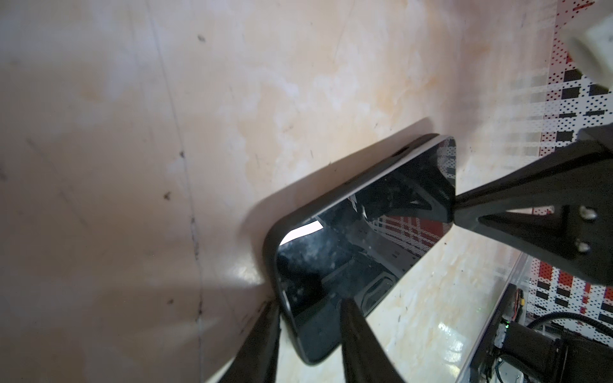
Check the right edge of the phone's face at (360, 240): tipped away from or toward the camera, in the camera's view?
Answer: away from the camera
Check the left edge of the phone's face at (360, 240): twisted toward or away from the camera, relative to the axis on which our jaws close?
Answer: toward the camera
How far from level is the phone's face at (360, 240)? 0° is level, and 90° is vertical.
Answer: 3 degrees
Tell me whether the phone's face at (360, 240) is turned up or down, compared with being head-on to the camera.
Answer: down
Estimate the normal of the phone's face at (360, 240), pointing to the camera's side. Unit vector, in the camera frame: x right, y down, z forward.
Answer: (0.54, 0.15, -0.83)
